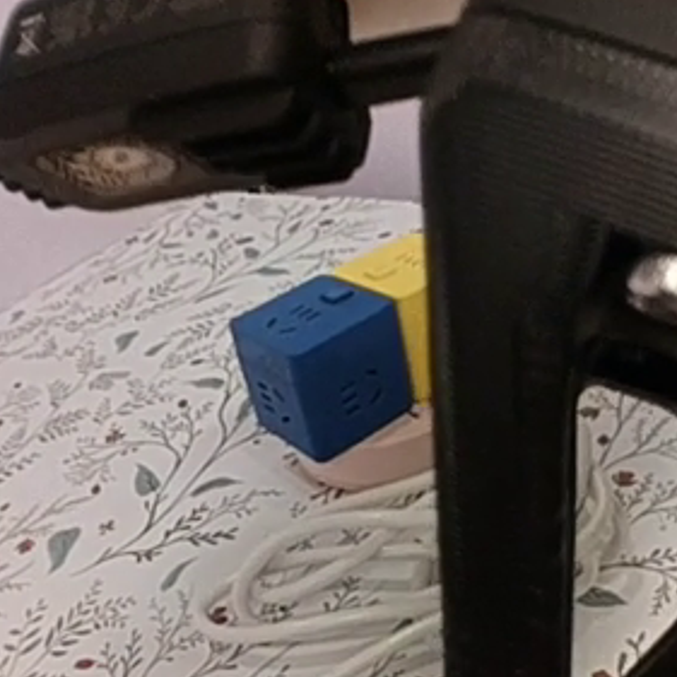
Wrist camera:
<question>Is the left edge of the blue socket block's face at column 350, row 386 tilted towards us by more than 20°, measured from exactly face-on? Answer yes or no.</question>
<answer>yes</answer>
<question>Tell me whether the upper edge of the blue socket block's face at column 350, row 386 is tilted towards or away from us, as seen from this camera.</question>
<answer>towards us</answer>
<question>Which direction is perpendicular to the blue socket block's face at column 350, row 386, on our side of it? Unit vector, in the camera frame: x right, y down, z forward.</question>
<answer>x=0.55, y=0.27, z=-0.79</answer>
